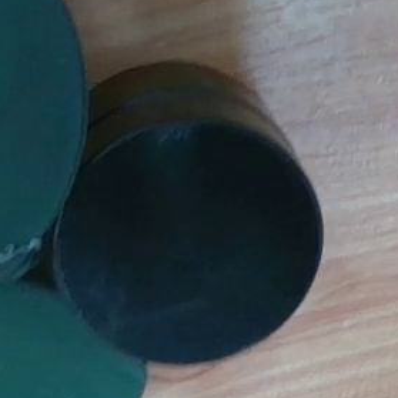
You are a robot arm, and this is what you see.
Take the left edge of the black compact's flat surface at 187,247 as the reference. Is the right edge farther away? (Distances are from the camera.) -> yes
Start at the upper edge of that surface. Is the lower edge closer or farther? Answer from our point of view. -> farther
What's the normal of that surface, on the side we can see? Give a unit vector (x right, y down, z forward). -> [0.17, 0.30, -0.94]
